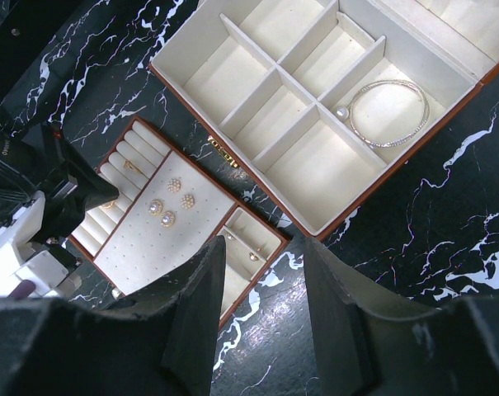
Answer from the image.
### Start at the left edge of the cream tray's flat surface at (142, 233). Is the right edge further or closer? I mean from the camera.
closer

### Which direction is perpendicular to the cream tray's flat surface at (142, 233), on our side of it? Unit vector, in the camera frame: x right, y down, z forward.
[-0.30, -0.10, -0.95]

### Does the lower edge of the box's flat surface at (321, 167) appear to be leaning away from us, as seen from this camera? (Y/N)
N

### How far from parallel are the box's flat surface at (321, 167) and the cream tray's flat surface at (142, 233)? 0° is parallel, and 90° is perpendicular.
1 degree

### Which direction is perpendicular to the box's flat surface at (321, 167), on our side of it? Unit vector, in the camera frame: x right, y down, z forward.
[-0.29, -0.09, -0.95]

